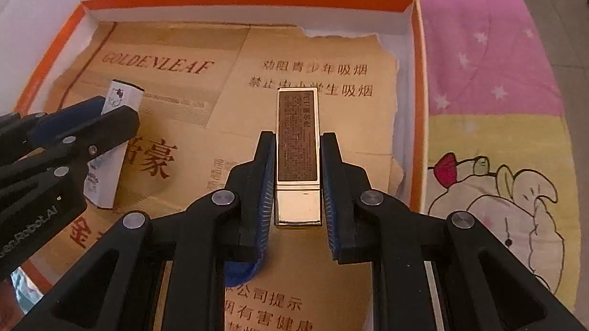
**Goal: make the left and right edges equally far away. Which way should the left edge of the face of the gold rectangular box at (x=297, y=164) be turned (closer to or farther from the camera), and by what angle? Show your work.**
Normal (right, down, forward): (-0.10, -0.25, -0.96)
Result: turn it closer to the camera by 6 degrees

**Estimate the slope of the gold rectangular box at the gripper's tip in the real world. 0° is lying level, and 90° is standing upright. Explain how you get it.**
Ends: upper (x=296, y=88); lower (x=298, y=226)
Axis, lower to upper (right, down, forward): (-0.01, -0.97, 0.25)
Up: (-0.16, -0.30, -0.94)
Result: 3 degrees

